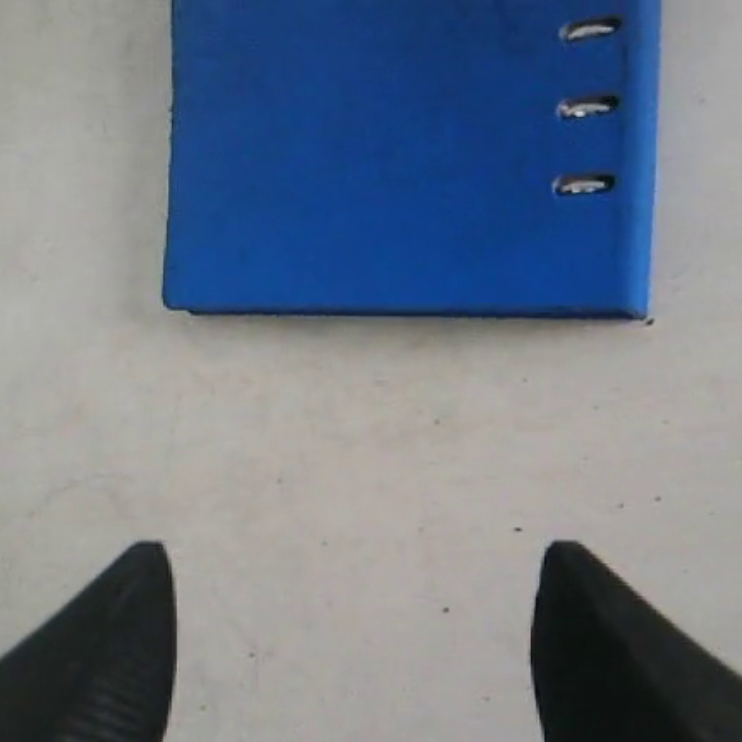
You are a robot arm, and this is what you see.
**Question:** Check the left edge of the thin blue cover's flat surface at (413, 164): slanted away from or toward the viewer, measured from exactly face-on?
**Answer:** away from the viewer

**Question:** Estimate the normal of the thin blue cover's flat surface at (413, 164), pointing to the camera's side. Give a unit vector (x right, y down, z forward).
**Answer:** (-0.47, -0.06, -0.88)

